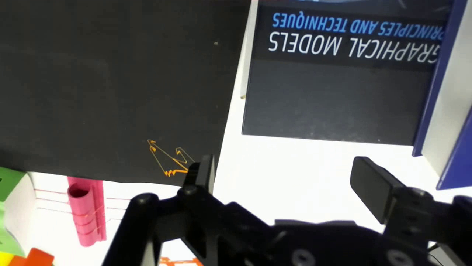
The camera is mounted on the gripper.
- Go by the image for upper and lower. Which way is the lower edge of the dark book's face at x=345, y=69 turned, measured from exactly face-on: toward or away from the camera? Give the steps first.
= Normal (right, down, forward): x=-0.02, y=0.69, z=-0.72
Result: away from the camera
